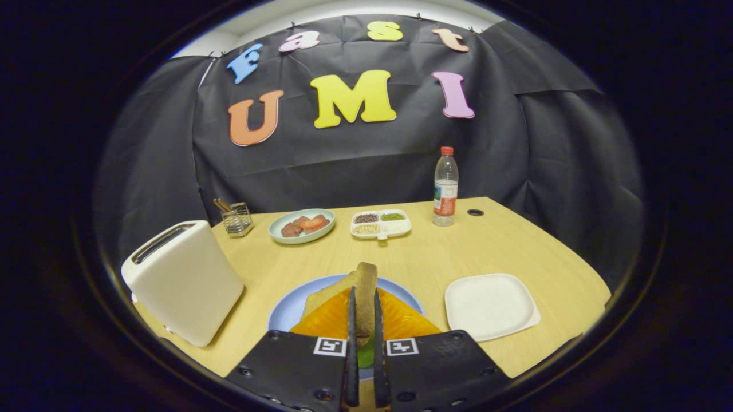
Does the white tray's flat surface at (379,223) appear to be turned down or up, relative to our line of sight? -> up
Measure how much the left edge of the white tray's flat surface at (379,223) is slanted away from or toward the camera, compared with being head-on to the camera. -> away from the camera by 7 degrees
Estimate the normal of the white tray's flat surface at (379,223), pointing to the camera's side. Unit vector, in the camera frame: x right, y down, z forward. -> x=-0.09, y=-0.93, z=-0.36
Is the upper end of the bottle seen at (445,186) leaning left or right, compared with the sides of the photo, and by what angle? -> right by 4 degrees
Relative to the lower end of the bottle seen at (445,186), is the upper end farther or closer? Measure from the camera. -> closer
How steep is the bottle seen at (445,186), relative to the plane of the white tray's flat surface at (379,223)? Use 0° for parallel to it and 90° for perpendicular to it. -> 84 degrees
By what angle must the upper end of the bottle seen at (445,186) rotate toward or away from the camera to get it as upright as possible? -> turn it toward the camera by 5 degrees
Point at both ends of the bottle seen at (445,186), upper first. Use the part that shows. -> (447,146) and (441,226)
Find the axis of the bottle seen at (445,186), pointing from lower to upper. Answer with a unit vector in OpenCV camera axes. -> x=-0.02, y=-0.96, z=-0.27
